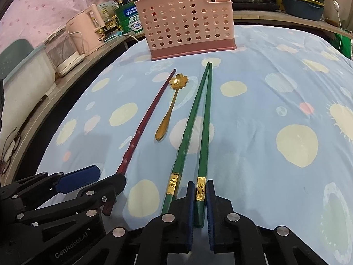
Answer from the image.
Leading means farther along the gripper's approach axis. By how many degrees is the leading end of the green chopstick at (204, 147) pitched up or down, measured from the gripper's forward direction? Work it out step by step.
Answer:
Ends: upper (210, 67); lower (197, 227)
Axis, lower to upper (right, down, forward): [0.17, -0.75, 0.64]
Fingers: [0.15, -0.17, 0.97]
Result: Up by 39°
